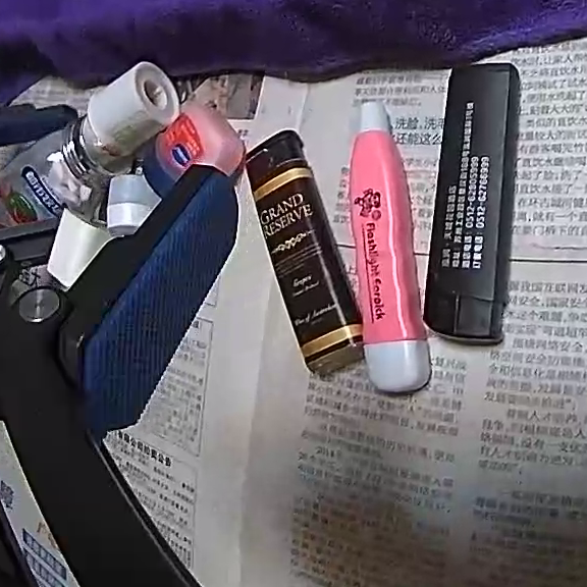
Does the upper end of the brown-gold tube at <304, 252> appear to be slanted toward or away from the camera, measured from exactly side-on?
away from the camera

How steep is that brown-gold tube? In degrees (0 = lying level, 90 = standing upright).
1 degree

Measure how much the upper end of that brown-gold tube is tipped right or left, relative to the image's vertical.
left by 17 degrees

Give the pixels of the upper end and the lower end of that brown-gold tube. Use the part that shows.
<271, 133> and <344, 368>

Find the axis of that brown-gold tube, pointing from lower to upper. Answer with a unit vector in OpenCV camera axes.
(-0.25, -0.92, 0.31)

